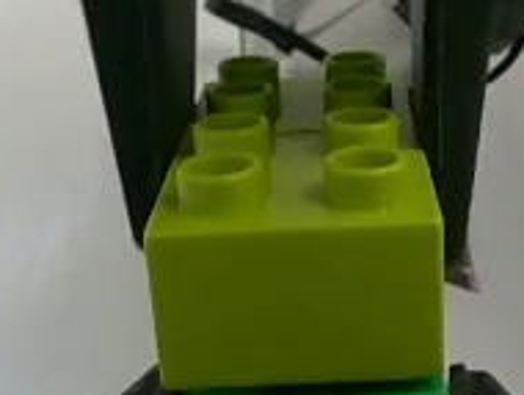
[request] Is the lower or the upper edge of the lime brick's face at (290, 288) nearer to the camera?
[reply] upper
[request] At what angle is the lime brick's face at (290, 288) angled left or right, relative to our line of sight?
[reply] 2° left
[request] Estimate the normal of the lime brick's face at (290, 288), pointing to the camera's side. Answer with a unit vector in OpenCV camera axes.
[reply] (-0.05, 0.35, -0.93)
